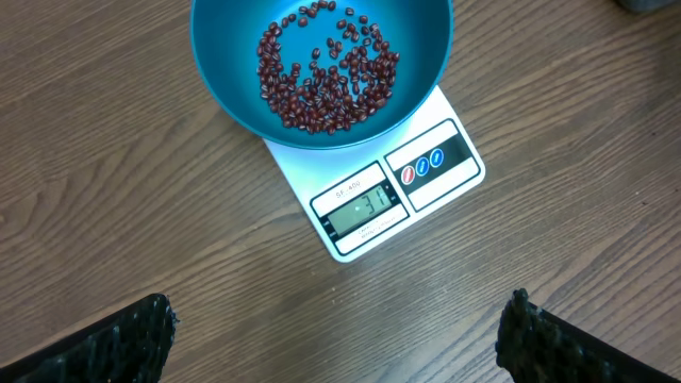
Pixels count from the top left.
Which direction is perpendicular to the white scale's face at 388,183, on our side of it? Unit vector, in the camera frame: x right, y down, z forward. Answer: [0.05, 0.01, -1.00]
